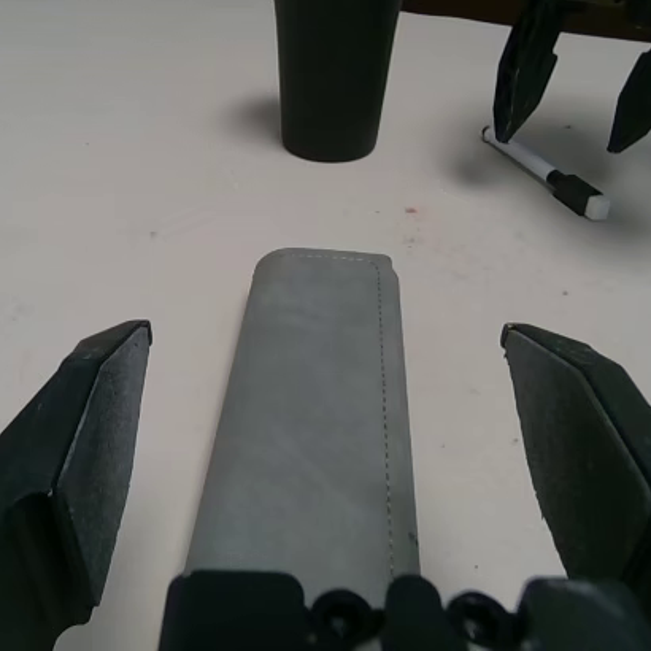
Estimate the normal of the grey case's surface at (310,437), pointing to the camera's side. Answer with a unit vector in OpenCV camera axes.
(0.04, -0.75, -0.66)

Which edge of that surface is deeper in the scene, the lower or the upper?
Upper

